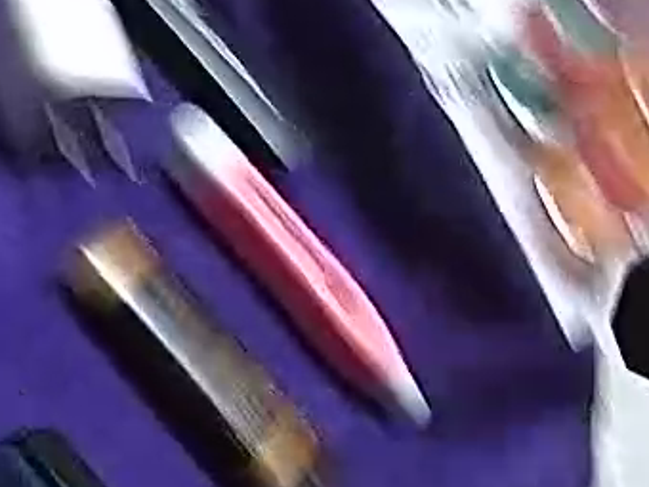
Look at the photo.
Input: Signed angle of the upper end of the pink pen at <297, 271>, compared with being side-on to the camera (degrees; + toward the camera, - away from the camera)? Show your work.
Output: Ends: upper <163, 124>; lower <422, 425>
Axis, lower to upper (right, down, forward): [-0.69, -0.71, -0.11]
Result: 6
